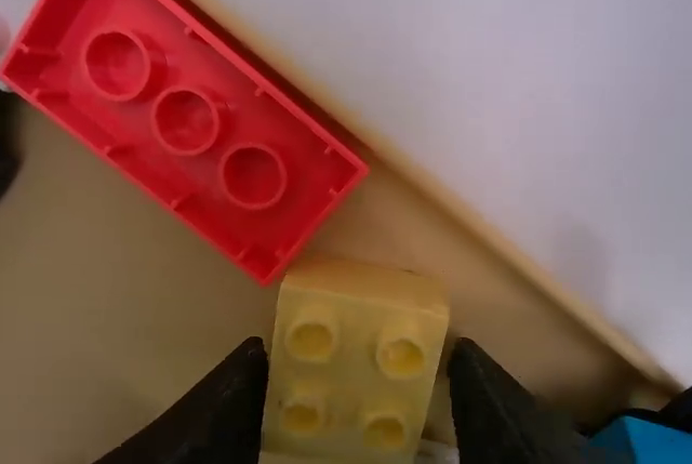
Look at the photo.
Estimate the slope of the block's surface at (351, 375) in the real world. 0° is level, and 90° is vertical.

2 degrees.

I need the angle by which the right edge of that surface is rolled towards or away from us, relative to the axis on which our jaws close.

Towards us by 1 degree.

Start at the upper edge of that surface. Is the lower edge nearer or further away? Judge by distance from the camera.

Further away.

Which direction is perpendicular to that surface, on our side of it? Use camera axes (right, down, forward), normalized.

x=-0.05, y=0.23, z=-0.97

